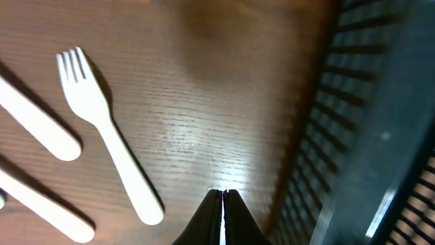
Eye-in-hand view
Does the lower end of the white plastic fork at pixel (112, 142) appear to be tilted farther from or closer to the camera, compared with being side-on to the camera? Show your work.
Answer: Ends: lower (158, 223); upper (62, 51)
Axis, upper to lower (right, down, forward): x=0.32, y=0.89, z=0.33
Result: Farther.
